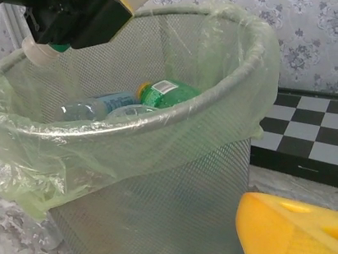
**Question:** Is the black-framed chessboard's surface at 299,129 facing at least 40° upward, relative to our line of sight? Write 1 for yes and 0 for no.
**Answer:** 1

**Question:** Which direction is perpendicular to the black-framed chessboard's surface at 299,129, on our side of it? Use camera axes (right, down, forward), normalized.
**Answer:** [-0.12, -0.80, -0.59]

